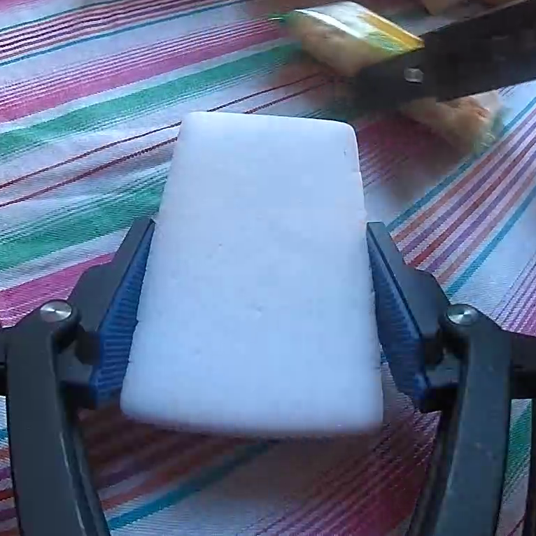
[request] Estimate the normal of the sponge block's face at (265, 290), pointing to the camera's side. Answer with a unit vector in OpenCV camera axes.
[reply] [0.07, -0.45, -0.89]
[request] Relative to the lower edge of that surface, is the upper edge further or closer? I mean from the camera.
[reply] further
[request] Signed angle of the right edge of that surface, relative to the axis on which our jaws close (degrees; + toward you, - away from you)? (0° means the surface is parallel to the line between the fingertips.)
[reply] -2
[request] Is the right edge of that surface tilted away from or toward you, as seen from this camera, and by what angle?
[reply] away from me by 4°
